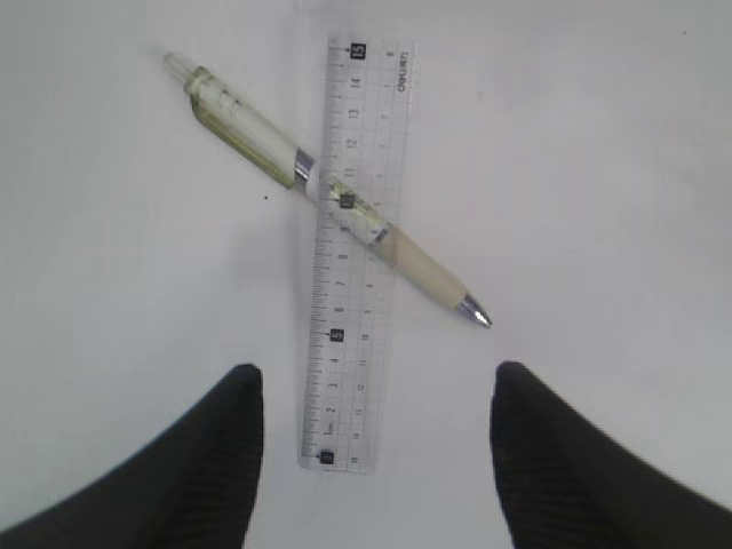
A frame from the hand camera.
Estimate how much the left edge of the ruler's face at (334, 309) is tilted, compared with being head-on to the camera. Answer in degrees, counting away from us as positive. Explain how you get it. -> Normal (right, down, forward): [0.06, 0.14, -0.99]
Result: 0
